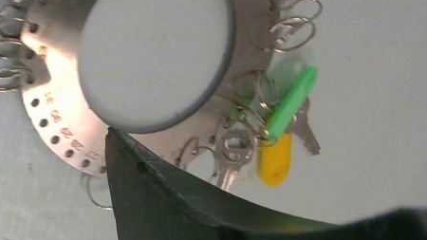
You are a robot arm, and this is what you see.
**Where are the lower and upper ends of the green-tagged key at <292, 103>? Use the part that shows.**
<269, 138> and <316, 67>

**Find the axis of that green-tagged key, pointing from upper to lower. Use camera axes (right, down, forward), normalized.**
(-0.52, 0.85, -0.06)

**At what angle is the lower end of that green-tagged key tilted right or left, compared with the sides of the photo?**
left by 34 degrees

